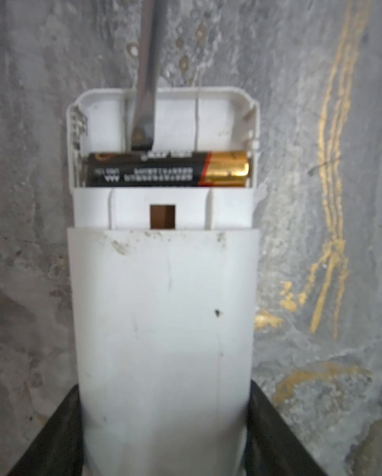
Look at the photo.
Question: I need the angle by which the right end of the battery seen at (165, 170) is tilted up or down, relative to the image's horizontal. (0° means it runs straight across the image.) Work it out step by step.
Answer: Ends: right (249, 170); left (82, 170)
Result: 0 deg

